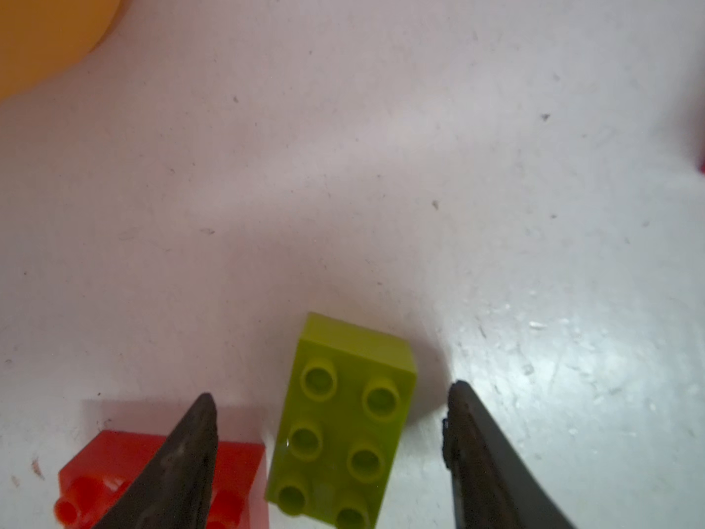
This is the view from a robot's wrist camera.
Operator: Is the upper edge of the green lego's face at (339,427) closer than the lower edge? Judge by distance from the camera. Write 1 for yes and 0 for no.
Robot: 1
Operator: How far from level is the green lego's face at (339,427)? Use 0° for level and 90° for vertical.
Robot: 0°
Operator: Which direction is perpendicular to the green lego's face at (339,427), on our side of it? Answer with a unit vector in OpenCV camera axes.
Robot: (-0.02, 0.21, -0.98)
